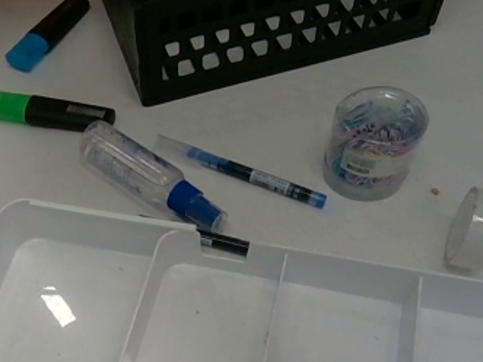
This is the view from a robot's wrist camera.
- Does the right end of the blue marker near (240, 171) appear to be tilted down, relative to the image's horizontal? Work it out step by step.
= Ends: right (324, 203); left (157, 140)
Result: yep
